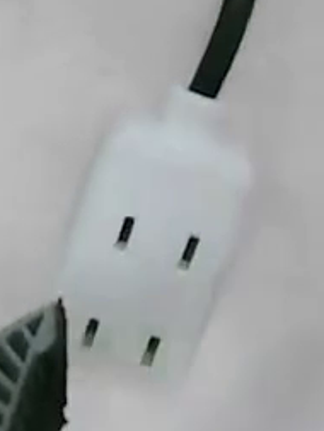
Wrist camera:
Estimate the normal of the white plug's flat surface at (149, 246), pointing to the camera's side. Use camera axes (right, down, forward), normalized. (0.05, 0.40, -0.92)
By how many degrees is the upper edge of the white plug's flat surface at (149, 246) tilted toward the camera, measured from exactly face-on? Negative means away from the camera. 26
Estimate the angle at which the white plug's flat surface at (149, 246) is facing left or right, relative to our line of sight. 2° right
